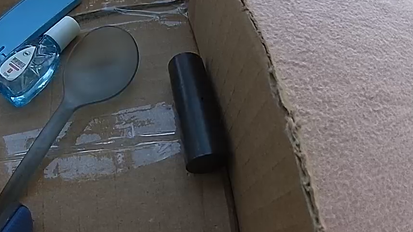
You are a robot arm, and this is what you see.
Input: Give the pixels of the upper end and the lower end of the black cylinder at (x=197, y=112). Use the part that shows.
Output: (x=183, y=52) and (x=210, y=171)
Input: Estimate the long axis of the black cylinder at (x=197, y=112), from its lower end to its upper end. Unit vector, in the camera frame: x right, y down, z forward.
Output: x=-0.21, y=-0.84, z=0.51
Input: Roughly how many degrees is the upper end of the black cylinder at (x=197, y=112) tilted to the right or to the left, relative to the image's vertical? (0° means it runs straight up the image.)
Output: 13° left
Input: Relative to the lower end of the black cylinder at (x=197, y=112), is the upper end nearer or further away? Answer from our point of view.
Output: further away
